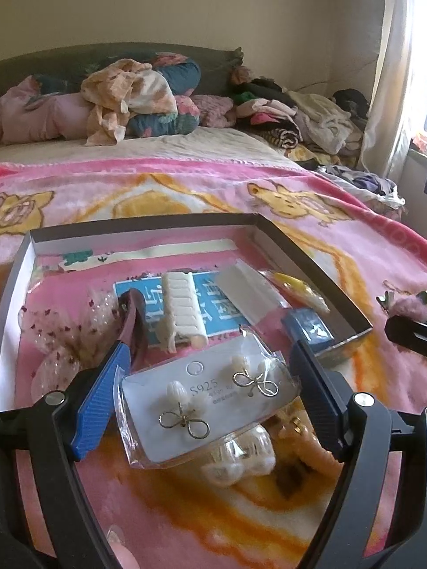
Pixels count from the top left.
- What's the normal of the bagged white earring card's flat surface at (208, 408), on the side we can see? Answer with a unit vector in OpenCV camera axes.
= [0.08, -0.68, -0.73]
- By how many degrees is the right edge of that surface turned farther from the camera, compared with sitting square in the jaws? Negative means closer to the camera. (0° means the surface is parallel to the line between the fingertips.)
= 3
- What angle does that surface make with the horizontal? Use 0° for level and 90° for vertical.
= 8°
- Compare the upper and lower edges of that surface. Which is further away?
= upper
